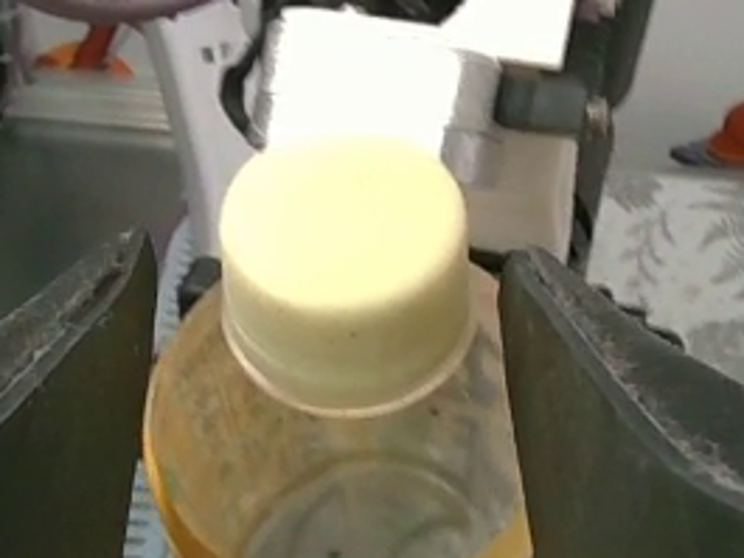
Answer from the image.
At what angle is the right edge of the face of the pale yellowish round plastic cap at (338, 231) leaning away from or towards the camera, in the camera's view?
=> Towards the camera by 2°.
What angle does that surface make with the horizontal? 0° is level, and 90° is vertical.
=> 5°.
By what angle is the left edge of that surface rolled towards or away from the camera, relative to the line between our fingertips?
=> Away from the camera by 1°.
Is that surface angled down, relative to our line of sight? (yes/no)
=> No.
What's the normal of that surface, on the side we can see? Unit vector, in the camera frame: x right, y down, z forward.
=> (0.00, -0.58, -0.82)
